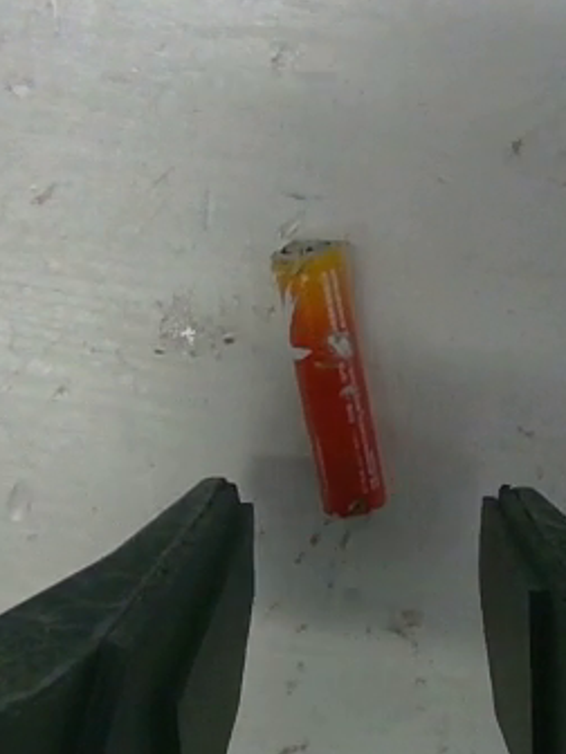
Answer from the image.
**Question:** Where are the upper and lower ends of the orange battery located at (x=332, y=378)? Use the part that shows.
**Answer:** (x=308, y=239) and (x=356, y=516)

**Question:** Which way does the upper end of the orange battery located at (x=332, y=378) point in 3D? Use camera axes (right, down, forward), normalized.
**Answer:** (-0.18, -0.93, -0.31)

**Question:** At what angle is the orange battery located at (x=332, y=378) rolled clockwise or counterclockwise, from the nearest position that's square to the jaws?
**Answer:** 10° CCW

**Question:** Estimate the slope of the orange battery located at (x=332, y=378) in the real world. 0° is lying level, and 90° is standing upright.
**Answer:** 2°

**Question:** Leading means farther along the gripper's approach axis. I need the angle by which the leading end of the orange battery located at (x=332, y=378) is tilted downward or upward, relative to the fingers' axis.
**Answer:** 60° up

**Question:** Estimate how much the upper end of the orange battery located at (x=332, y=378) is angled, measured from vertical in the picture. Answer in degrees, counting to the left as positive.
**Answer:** 10

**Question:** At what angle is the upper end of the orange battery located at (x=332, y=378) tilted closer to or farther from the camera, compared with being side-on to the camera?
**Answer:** 19° closer

